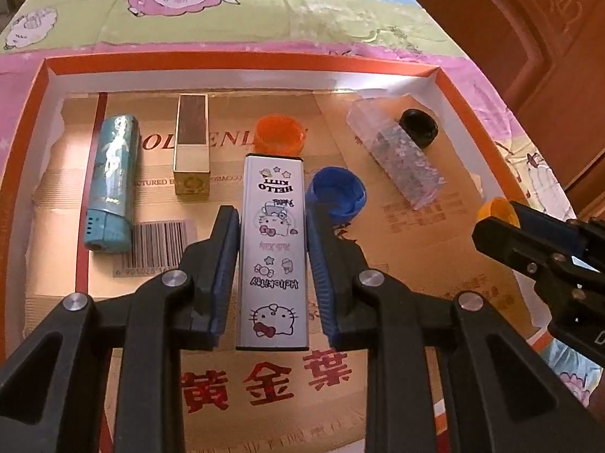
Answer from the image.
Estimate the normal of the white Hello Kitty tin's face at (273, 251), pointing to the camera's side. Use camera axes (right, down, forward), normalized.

[0.23, -0.37, -0.90]

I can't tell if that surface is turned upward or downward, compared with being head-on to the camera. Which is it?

up

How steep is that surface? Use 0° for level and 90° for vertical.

6 degrees

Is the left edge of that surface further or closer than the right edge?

closer

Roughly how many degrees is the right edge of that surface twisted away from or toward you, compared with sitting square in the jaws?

away by 8 degrees

